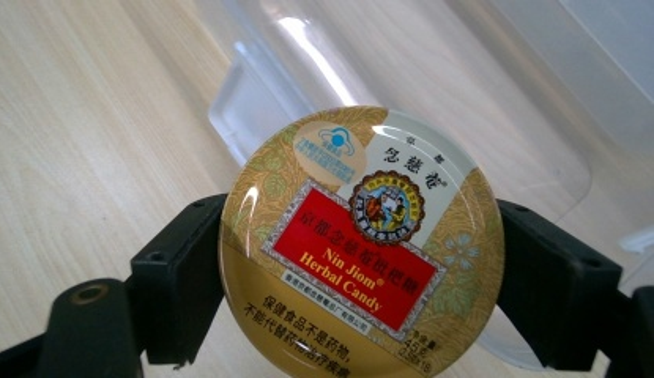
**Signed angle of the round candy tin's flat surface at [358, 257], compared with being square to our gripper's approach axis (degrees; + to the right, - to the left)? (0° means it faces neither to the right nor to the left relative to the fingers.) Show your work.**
Normal (right, down, forward): x=-0.01, y=-0.03, z=-1.00
Fingers: x=-0.03, y=-0.29, z=0.96
Result: -2

